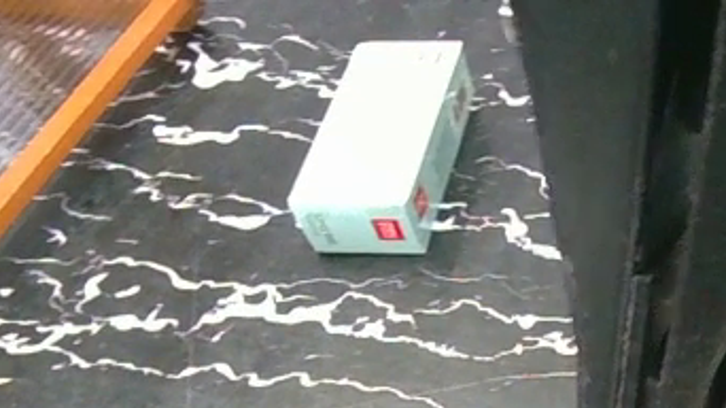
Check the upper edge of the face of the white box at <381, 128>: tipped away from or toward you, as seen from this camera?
Away.
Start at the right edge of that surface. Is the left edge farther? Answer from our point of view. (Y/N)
Y
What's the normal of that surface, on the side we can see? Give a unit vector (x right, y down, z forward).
(-0.29, -0.72, -0.63)
